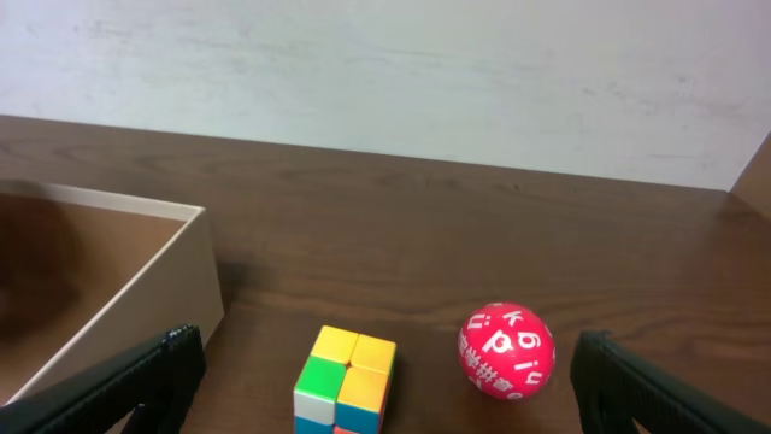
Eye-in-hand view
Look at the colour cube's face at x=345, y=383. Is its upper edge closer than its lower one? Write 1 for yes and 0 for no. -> 0
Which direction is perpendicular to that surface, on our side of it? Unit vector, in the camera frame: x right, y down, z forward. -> (0.08, -0.85, -0.51)
